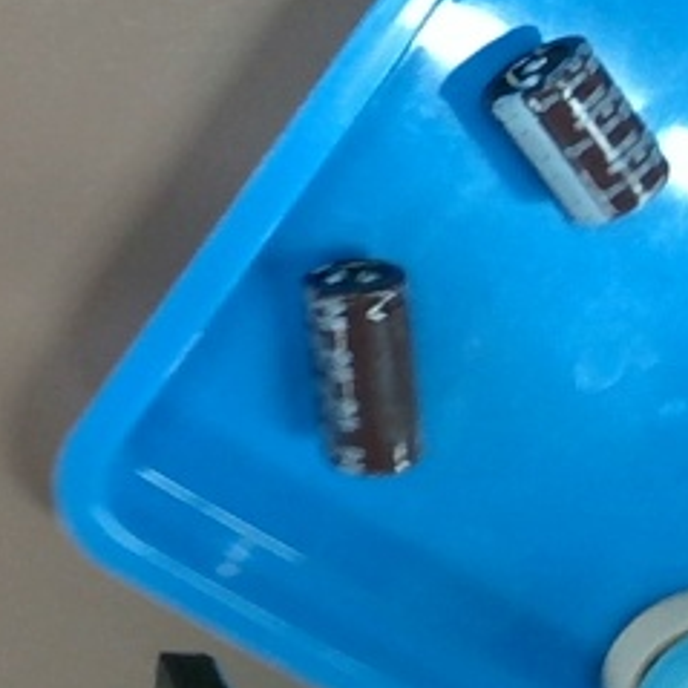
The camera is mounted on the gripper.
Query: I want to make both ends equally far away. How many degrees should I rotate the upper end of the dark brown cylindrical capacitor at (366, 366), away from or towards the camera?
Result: Turn it away from the camera by 25°.
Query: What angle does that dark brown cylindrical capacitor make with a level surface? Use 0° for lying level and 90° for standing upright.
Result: 1°.
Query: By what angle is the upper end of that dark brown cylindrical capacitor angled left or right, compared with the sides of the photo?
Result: Left by 8°.
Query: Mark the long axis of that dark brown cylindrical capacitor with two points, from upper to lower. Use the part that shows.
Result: (350, 260) and (382, 474)
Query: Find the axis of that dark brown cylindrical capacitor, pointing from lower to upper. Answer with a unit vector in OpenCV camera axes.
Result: [-0.13, -0.91, -0.41]
